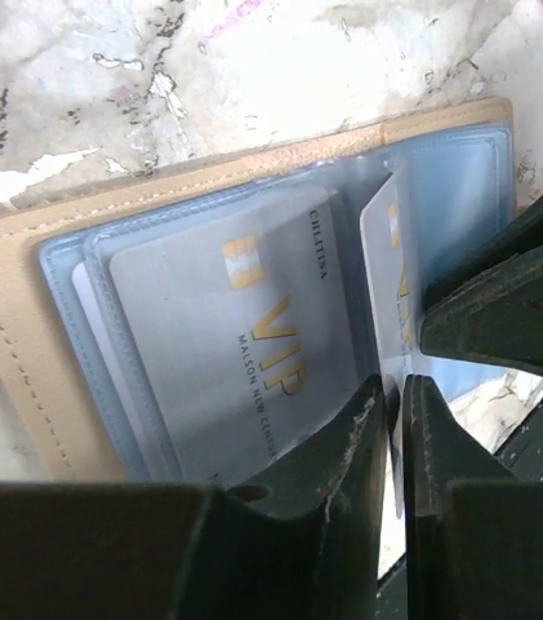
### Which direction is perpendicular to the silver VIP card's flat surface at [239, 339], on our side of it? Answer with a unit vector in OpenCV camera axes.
[0.52, 0.19, -0.83]

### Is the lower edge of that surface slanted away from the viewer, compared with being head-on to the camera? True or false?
true

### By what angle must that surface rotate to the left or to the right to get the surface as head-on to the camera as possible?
turn it left by 30°

